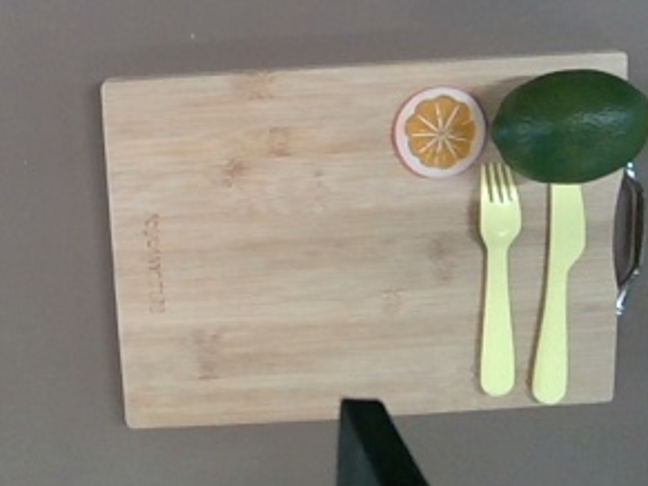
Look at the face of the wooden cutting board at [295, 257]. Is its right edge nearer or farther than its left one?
farther
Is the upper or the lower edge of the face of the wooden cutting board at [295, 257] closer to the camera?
upper
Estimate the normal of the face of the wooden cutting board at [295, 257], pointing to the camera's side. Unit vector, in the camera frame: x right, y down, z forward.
x=0.18, y=0.33, z=-0.93
